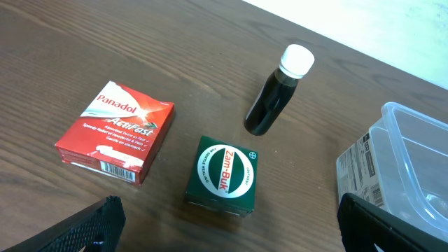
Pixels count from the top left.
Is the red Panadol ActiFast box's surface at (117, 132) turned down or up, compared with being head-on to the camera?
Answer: Up
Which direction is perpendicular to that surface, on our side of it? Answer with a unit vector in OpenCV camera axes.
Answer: [0.28, -0.59, -0.75]
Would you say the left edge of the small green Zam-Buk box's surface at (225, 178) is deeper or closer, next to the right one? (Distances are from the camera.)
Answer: Closer
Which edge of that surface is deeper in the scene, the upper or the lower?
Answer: The upper edge
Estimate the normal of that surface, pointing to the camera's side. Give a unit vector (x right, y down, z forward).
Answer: [0.27, -0.57, -0.77]
